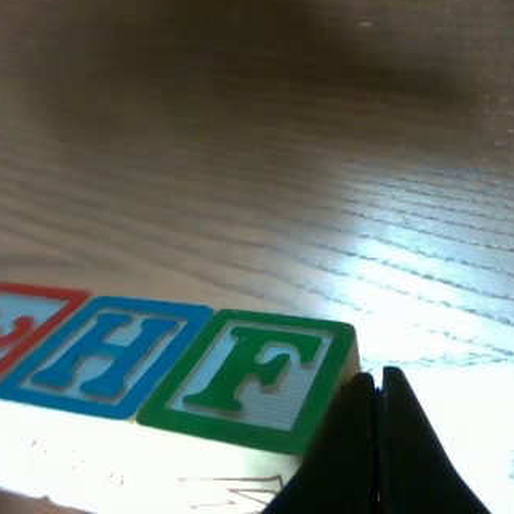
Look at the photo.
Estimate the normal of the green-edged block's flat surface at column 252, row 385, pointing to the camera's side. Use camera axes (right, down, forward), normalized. (-0.20, -0.83, -0.52)
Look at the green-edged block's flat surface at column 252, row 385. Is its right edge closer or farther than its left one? Closer
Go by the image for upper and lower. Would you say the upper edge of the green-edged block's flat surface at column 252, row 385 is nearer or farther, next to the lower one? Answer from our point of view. Farther
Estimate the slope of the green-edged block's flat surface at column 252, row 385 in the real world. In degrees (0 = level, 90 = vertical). 74 degrees
